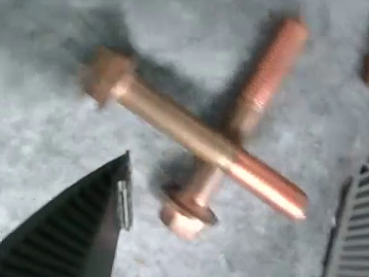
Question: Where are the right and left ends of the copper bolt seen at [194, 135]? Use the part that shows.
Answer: [307, 212] and [89, 63]

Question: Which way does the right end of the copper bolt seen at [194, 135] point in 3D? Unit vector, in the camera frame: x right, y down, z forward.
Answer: x=0.79, y=0.53, z=0.31

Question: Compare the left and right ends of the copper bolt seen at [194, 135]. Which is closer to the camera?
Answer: left

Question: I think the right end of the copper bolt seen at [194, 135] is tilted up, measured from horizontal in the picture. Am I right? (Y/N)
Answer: N

